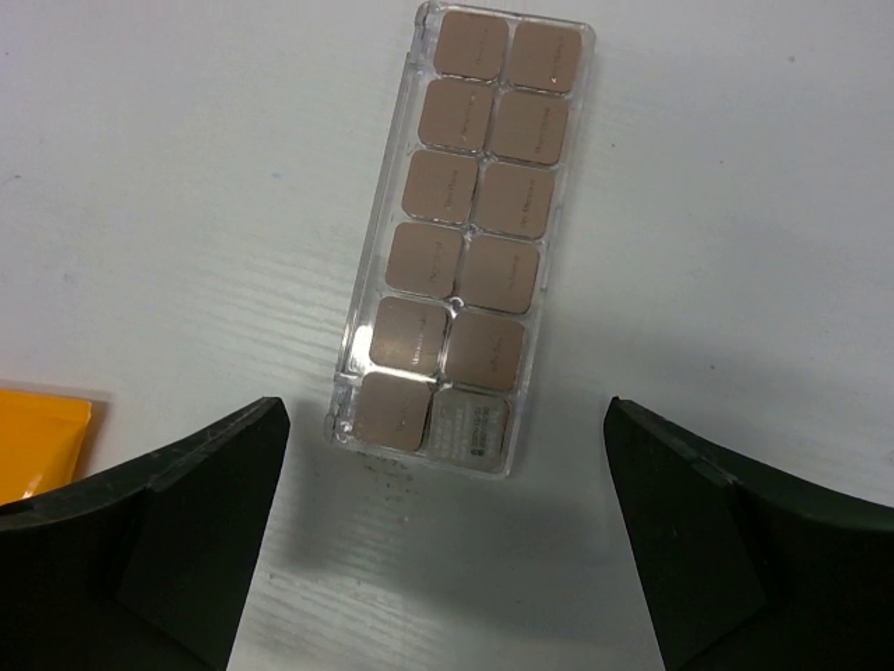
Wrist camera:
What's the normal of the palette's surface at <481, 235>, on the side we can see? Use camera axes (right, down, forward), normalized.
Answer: (-0.07, -0.07, -0.99)
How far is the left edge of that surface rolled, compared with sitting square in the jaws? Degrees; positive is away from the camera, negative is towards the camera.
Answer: 4
